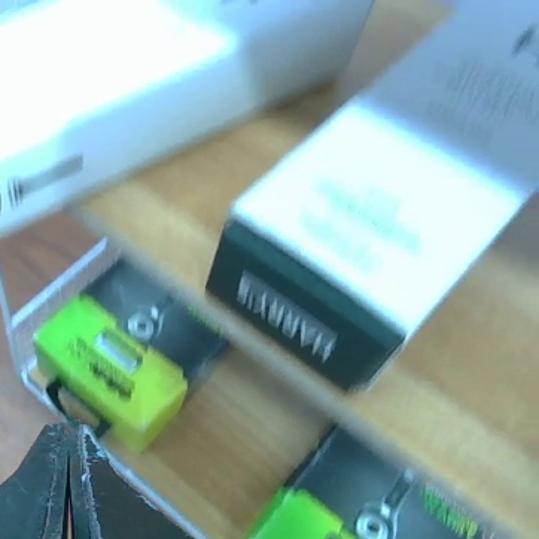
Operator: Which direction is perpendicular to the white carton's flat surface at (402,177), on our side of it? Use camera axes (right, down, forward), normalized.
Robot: (0.22, -0.60, -0.77)
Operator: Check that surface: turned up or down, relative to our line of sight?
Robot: up
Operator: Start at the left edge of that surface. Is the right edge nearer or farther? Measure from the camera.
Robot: farther
